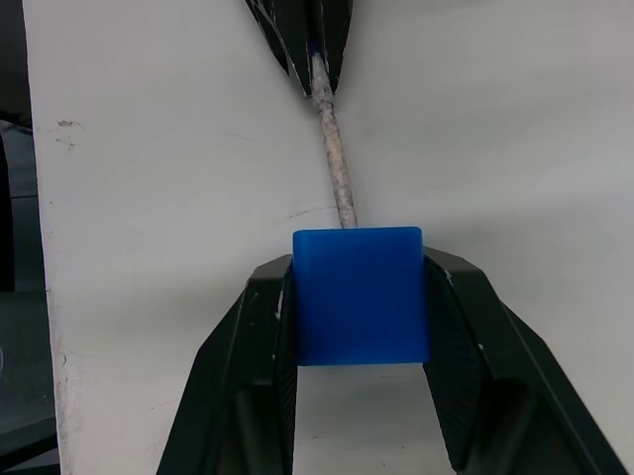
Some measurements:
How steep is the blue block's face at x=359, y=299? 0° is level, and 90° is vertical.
2°
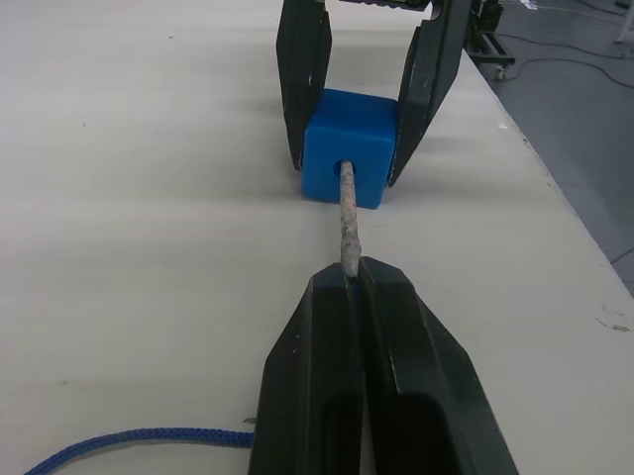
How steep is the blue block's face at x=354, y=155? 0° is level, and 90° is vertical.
85°
